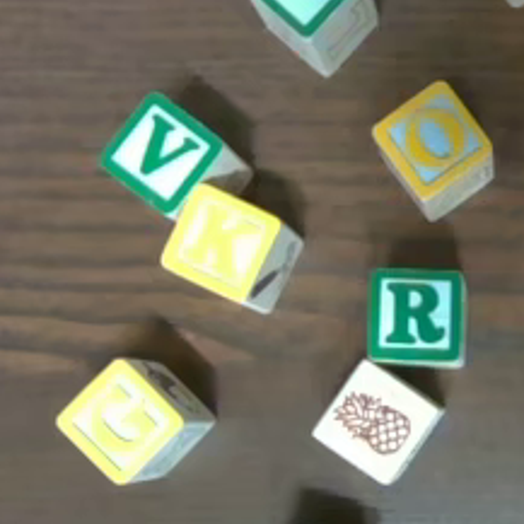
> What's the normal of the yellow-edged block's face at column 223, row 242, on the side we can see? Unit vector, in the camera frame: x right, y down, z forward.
(-0.29, -0.16, -0.94)
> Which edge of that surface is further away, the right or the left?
left
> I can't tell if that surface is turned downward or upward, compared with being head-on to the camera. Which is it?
up
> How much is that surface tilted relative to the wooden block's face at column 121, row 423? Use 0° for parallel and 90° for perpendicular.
1 deg
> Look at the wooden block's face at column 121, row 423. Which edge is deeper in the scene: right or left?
left
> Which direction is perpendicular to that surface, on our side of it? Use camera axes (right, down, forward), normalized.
(-0.29, -0.18, -0.94)
